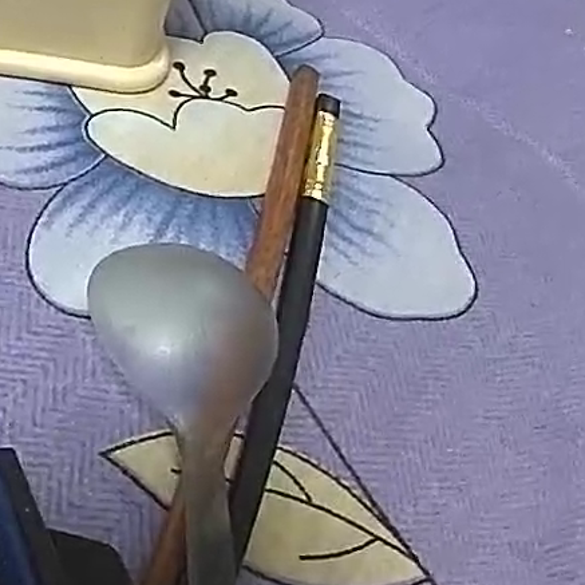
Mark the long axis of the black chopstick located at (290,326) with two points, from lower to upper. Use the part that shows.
(229,552) and (328,95)

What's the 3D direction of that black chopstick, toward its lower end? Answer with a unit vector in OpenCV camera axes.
(-0.16, 0.74, -0.66)

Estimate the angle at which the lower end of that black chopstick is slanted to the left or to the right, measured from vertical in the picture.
12 degrees to the left

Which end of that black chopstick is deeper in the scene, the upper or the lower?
the upper end

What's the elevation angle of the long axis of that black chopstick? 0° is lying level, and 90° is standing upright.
1 degree

